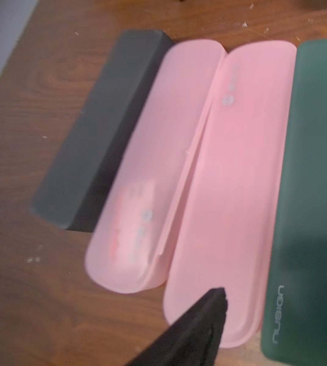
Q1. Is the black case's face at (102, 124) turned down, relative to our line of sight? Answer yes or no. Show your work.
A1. Normal (right, down, forward): (-0.66, -0.29, -0.70)
Result: no

